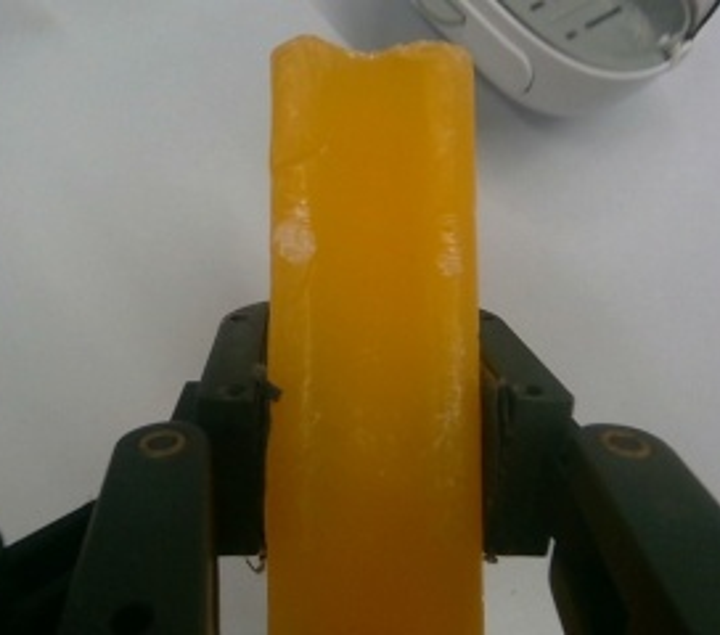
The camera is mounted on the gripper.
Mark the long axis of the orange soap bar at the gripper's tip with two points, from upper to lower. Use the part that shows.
(361, 31) and (384, 634)
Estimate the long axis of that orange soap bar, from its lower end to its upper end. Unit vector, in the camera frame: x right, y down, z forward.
x=-0.04, y=-1.00, z=0.08
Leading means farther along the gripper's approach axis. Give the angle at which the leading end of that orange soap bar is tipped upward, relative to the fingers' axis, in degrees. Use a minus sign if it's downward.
67
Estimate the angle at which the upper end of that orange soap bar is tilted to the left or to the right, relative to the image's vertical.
Left by 2°.
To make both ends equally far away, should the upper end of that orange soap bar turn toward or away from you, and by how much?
Turn it toward me by 4°.
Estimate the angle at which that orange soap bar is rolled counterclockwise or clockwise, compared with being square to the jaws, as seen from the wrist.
CCW by 2°.
